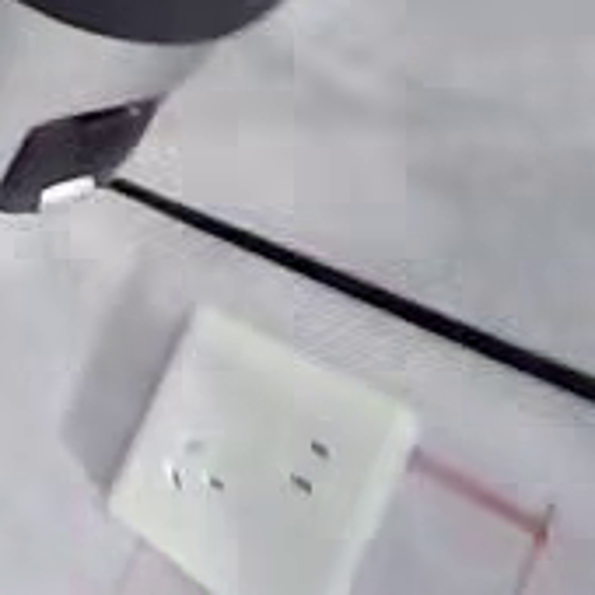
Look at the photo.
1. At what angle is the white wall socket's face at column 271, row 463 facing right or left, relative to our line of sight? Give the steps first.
Normal (right, down, forward): x=-0.44, y=-0.34, z=-0.83
Result: Left by 28 degrees.
